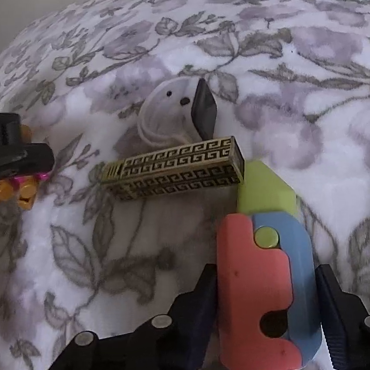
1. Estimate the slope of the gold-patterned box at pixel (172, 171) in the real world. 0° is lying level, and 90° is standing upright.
10°
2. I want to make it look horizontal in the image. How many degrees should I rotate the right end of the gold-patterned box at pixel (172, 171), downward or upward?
Turn it down by 12°
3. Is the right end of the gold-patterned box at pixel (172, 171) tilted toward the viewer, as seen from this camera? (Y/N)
Y
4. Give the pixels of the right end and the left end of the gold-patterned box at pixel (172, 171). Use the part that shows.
(243, 157) and (101, 187)
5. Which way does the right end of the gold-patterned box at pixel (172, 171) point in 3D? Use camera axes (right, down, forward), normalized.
(0.88, -0.15, -0.44)
